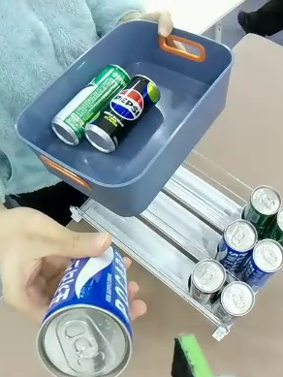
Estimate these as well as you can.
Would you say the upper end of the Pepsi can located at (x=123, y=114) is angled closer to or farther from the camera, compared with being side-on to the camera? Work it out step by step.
Ends: upper (x=153, y=82); lower (x=94, y=146)
Axis, lower to upper (right, down, forward): x=0.60, y=-0.73, z=0.32
Result: Farther.
